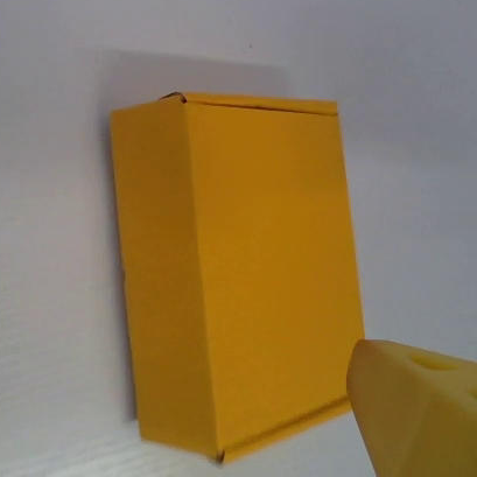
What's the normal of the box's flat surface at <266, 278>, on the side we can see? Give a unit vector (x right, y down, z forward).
(0.70, -0.02, -0.72)
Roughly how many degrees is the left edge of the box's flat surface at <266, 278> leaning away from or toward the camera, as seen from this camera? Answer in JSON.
{"direction": "toward", "degrees": 47}
